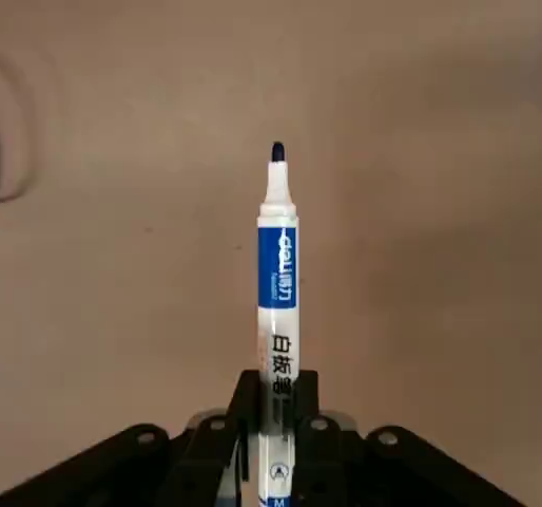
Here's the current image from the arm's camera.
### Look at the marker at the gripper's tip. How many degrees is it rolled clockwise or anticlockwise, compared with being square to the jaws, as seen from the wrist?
0°

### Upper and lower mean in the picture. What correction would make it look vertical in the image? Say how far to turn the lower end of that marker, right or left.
0°

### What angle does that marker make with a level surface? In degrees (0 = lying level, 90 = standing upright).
18°

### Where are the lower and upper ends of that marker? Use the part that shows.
(277, 506) and (278, 143)

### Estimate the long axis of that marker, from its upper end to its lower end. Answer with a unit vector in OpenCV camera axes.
[0.00, 1.00, 0.00]

